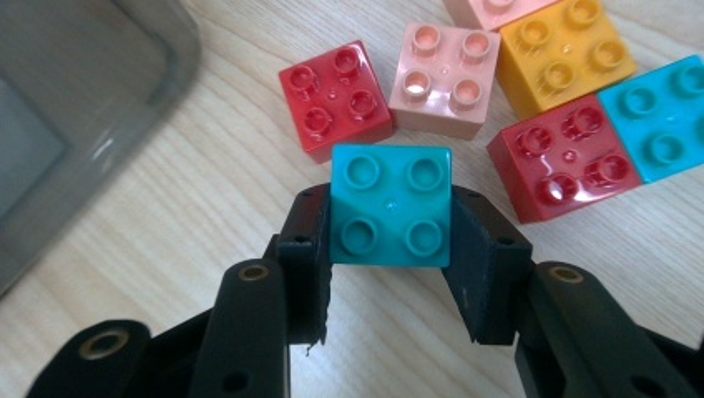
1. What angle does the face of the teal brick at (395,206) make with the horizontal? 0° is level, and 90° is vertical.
6 deg
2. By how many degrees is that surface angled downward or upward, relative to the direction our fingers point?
20 deg upward
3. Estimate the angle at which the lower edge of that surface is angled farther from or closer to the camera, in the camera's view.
0 deg
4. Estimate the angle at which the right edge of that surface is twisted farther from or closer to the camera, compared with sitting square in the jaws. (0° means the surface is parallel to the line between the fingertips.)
4 deg closer to the camera
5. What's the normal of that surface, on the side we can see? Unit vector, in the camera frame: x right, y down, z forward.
x=-0.07, y=-0.03, z=-1.00
